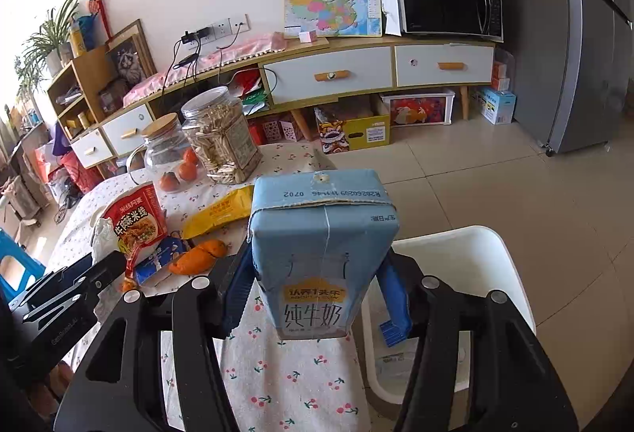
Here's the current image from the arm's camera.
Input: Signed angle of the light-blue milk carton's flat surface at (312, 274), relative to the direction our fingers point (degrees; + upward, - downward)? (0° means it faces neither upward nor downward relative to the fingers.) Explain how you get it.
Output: Normal (right, down, forward): [0.05, 0.64, -0.76]
Fingers: [0.00, -0.41, 0.91]
Result: -16
